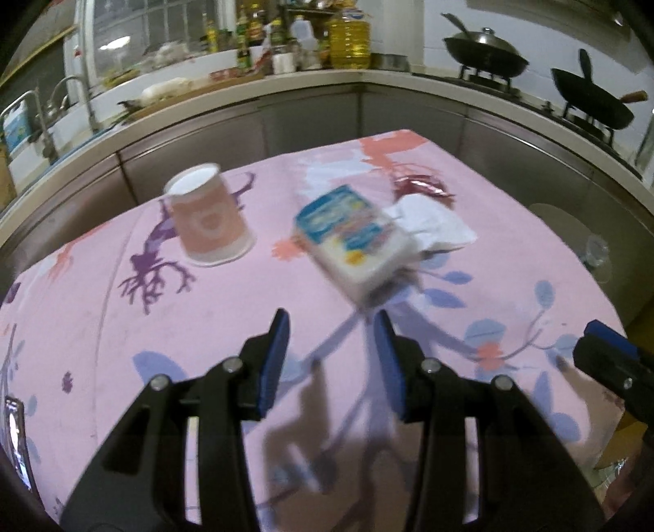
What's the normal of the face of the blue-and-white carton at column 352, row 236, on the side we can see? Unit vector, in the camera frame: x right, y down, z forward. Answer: x=-0.23, y=-0.50, z=-0.84
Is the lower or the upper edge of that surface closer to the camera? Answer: The lower edge
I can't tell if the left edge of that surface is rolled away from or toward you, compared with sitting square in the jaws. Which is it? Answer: Away from me
